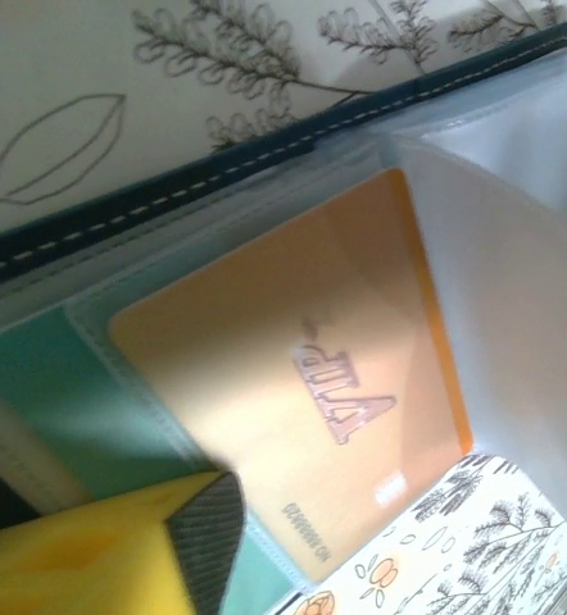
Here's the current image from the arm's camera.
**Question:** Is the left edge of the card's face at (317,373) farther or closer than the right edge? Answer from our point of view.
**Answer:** closer

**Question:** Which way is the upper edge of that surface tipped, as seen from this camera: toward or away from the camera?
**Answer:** toward the camera

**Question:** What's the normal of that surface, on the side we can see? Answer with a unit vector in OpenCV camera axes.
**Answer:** [0.43, 0.34, -0.84]

